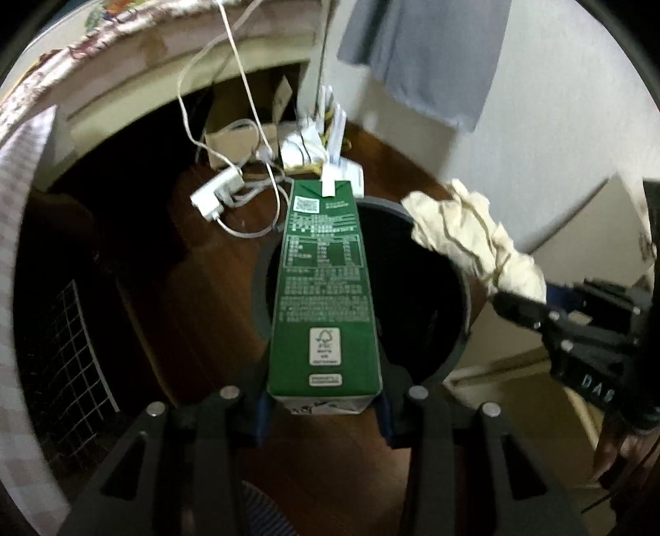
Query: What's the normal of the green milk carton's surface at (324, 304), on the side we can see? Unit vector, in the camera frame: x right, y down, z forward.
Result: (0.05, -0.67, -0.74)
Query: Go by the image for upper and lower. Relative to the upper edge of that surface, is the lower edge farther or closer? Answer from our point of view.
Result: closer
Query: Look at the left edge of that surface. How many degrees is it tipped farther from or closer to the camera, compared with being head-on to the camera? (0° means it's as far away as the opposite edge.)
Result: 2 degrees closer to the camera
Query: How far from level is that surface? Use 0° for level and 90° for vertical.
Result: 16 degrees
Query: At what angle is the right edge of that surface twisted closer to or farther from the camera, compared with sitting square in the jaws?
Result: 1 degree farther from the camera
